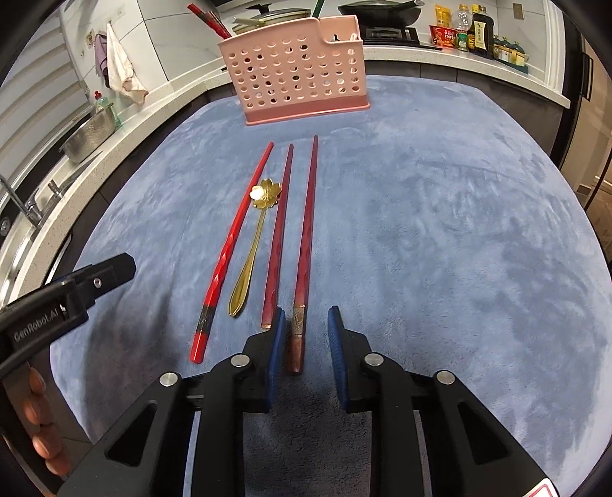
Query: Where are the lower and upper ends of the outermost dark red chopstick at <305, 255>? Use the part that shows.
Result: <294, 374> and <316, 135>
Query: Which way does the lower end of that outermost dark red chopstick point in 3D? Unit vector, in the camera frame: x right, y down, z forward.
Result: x=-0.07, y=0.81, z=-0.59
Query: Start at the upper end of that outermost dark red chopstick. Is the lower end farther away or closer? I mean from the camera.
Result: Closer
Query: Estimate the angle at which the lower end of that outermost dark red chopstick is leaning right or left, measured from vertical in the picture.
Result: 5 deg left
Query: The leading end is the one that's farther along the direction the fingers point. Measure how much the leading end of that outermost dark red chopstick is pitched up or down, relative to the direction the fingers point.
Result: 41 deg up
